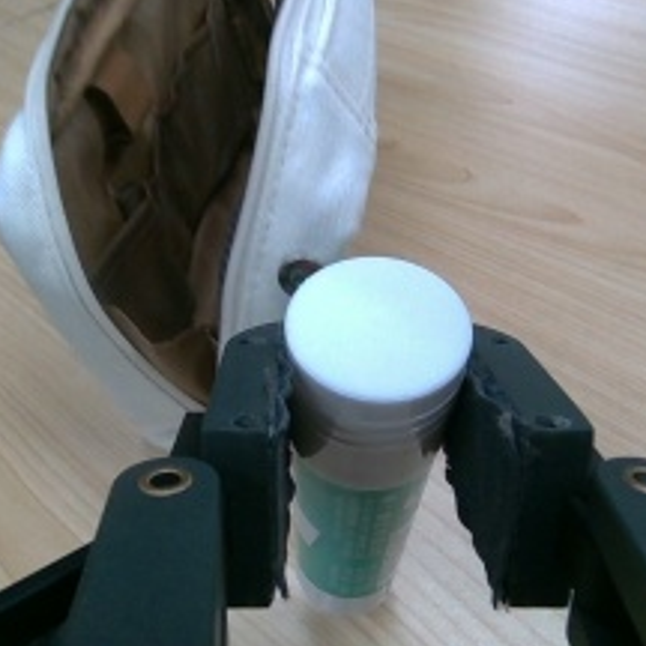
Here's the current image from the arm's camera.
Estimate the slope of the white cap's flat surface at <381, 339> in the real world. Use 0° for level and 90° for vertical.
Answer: 8 deg
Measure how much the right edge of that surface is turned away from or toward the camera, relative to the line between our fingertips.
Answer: 1 deg away
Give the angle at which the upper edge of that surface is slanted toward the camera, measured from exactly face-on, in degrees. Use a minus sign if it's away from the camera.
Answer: -37
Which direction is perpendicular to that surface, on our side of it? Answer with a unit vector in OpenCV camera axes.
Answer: (0.04, -0.61, -0.79)
